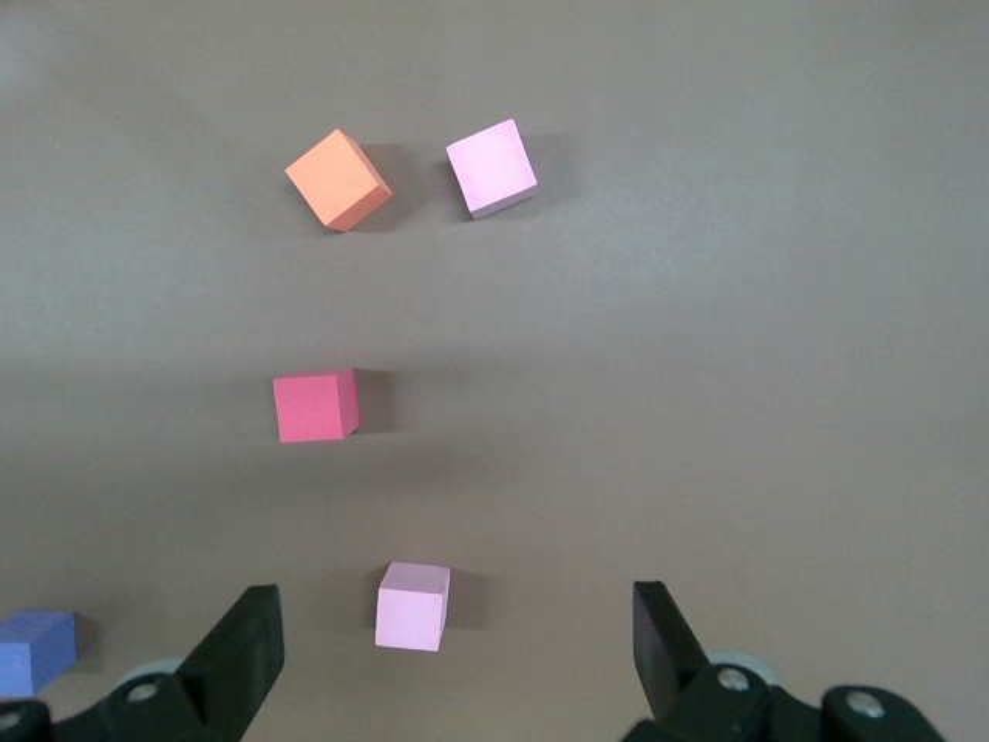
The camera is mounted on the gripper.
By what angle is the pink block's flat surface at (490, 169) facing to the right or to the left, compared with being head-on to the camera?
Left by 7 deg.
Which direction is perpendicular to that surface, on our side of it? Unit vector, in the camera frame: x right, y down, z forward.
(-0.11, 0.20, -0.97)
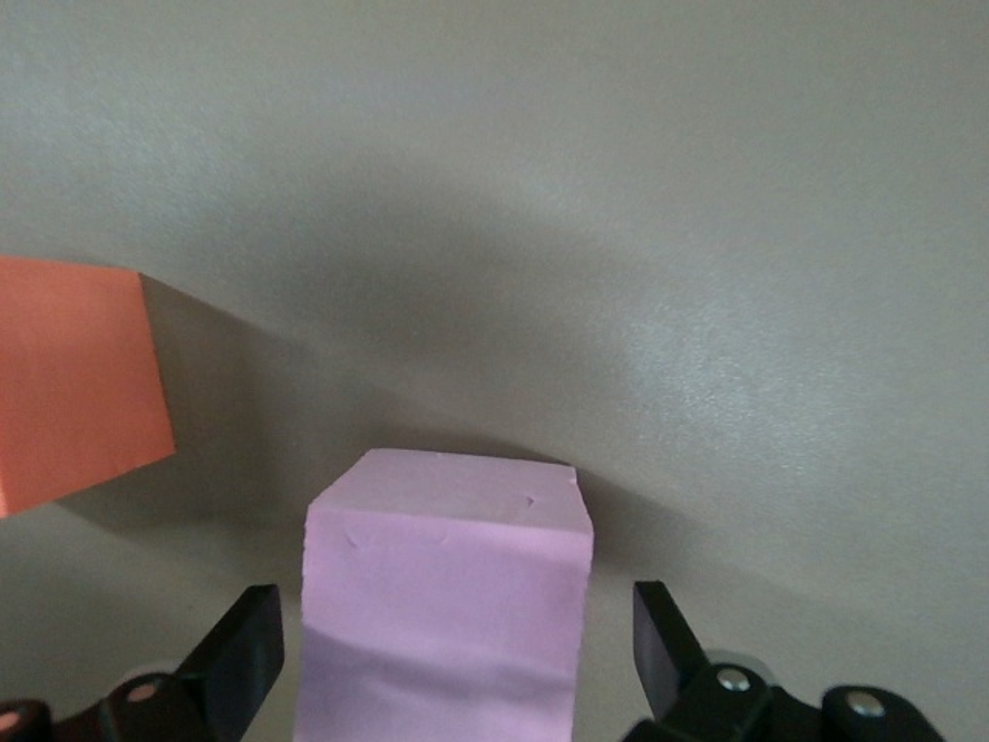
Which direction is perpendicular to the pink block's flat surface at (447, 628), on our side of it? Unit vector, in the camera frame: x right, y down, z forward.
(-0.06, 0.03, -1.00)
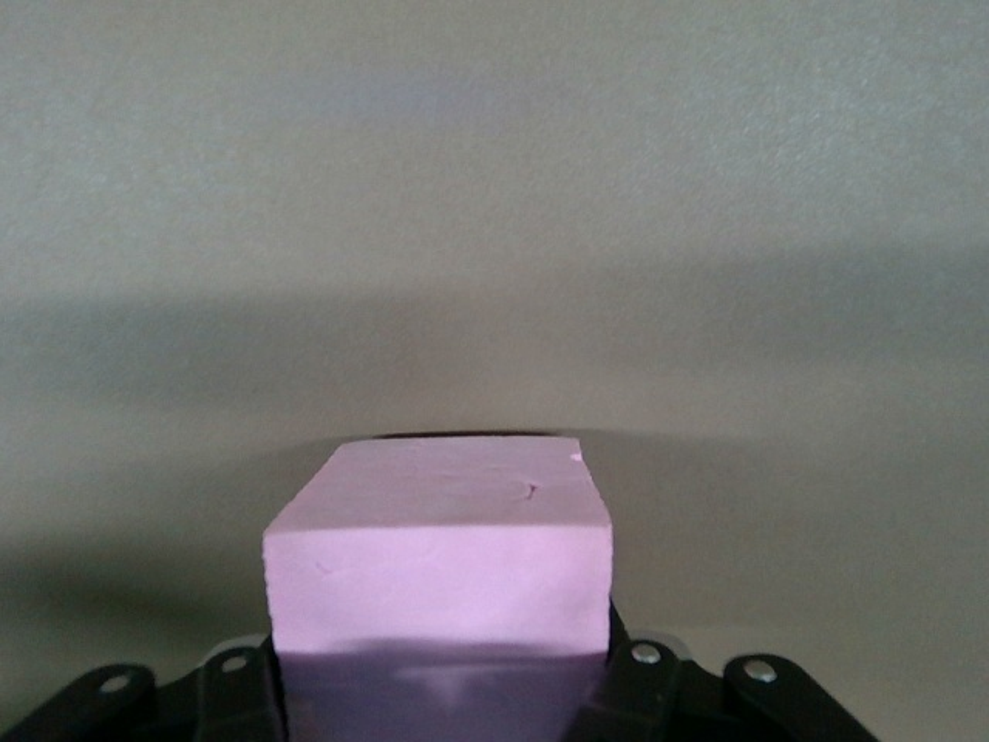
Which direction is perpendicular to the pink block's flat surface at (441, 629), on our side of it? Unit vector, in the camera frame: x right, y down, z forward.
(-0.01, 0.19, -0.98)
